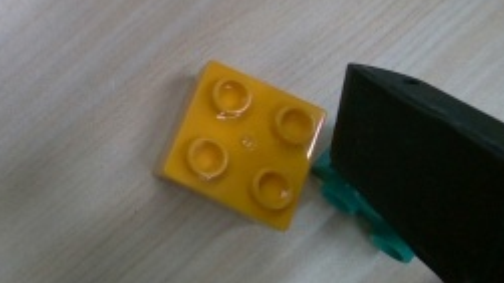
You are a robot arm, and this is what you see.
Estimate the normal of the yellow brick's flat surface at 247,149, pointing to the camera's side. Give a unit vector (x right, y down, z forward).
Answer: [0.29, -0.11, -0.95]
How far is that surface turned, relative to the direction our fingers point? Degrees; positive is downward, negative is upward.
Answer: -34
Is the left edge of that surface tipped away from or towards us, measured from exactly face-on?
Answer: Towards.
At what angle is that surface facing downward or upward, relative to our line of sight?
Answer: 5 deg up.
